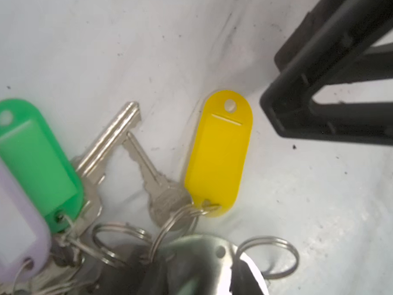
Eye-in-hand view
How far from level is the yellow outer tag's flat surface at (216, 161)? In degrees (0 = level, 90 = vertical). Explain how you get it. Normal (right, down, forward): (0.21, -0.13, -0.97)
Up: (0.19, -0.09, -0.98)
Result: 2 degrees
